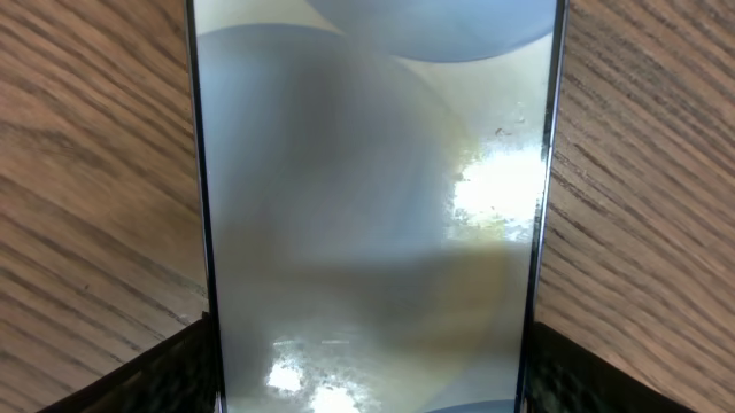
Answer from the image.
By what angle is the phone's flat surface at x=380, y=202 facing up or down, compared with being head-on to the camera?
Down by 13 degrees.
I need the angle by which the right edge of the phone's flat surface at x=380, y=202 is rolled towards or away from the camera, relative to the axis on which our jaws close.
Towards by 1 degree.
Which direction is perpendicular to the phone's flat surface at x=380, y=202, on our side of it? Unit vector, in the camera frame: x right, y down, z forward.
[-0.01, 0.24, -0.97]
